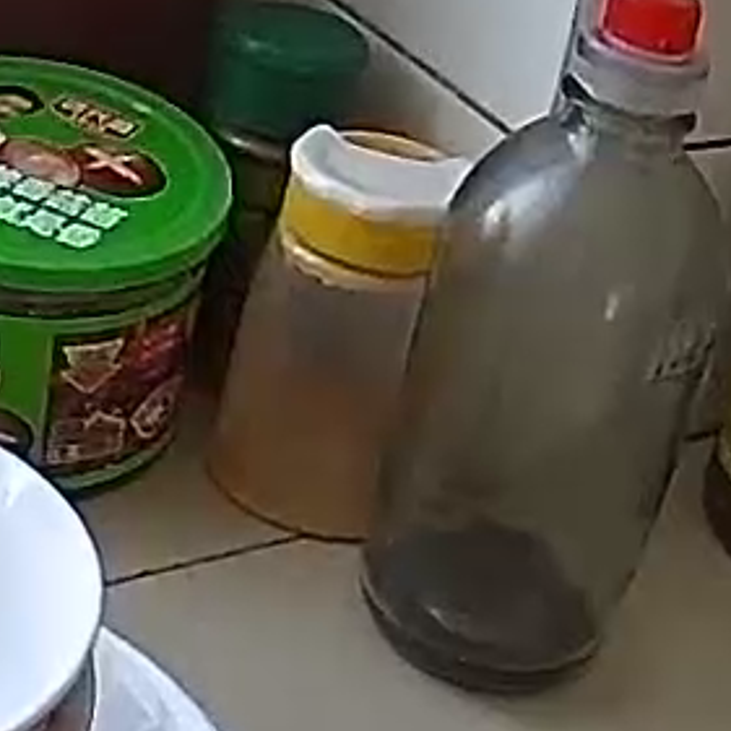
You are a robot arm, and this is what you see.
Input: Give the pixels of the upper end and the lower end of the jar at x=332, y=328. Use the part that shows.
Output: x=387, y=132 and x=274, y=524
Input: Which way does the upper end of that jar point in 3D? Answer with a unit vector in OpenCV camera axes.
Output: [0.26, -0.85, -0.45]
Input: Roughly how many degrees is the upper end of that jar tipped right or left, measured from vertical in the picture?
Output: right by 16°
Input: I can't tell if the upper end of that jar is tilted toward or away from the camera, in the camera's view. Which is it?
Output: toward
